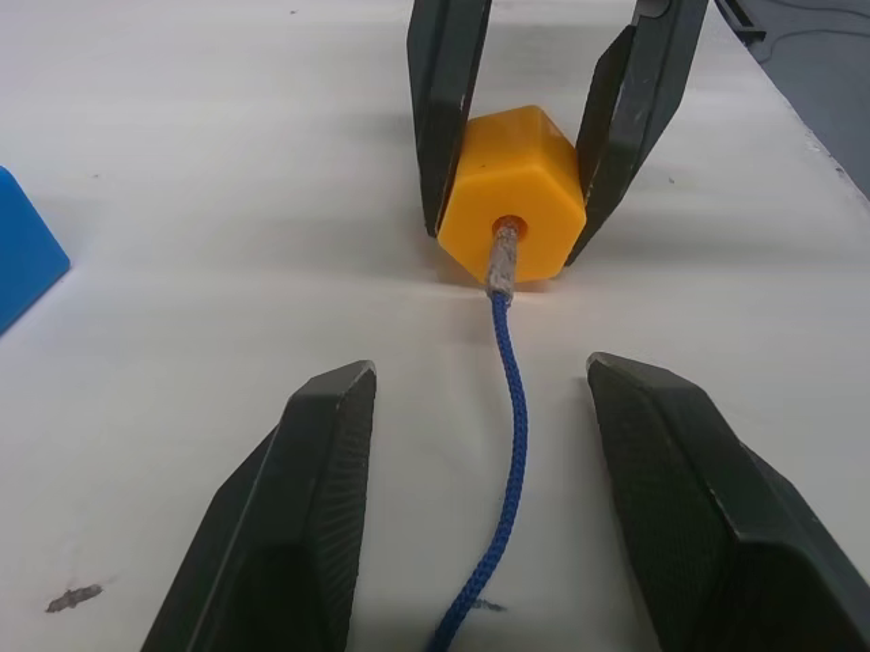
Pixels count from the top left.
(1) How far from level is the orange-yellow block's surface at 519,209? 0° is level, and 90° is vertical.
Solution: 88 deg
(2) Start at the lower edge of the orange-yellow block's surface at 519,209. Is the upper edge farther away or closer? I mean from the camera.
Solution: Closer
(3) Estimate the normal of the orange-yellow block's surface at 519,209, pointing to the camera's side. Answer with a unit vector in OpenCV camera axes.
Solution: (-0.16, 0.75, -0.65)
